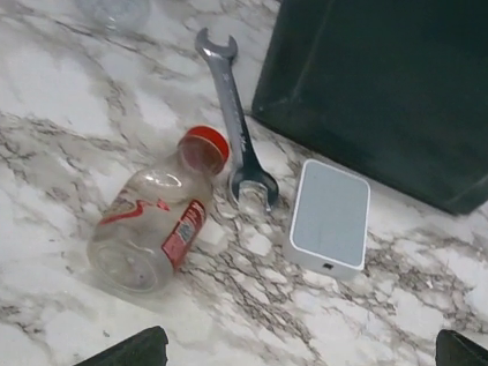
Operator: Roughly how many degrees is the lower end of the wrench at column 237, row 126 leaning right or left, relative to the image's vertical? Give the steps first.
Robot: Ends: lower column 260, row 214; upper column 210, row 26
Result: 15° right.
